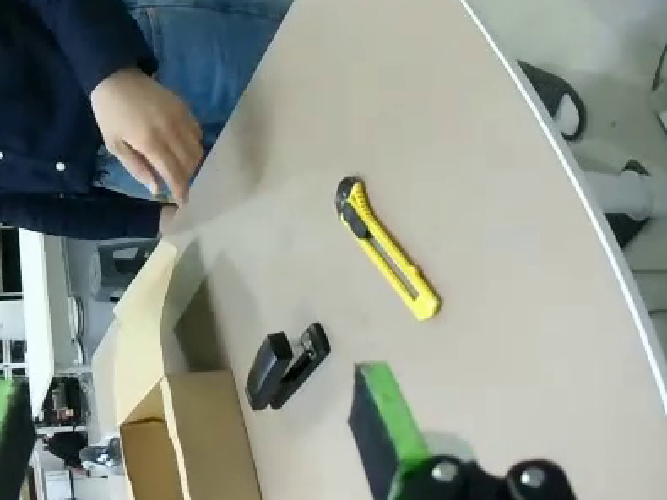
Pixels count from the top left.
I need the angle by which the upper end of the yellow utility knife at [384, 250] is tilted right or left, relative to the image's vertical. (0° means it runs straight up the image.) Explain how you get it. Ends: upper [334, 186]; lower [432, 315]
Result: 37° left
